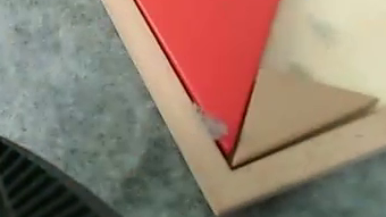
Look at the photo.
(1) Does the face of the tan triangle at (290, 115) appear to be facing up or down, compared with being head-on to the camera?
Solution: Up
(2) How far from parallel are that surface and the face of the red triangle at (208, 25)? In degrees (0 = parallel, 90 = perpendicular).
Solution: 2 degrees
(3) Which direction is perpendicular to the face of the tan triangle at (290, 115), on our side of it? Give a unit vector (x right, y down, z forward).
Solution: [0.02, -0.34, -0.94]
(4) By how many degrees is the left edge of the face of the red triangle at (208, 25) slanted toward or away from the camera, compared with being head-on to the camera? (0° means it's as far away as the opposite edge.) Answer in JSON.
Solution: {"direction": "toward", "degrees": 1}
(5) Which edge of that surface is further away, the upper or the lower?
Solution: Upper
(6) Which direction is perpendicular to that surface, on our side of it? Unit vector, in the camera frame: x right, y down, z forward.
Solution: [0.00, -0.36, -0.93]
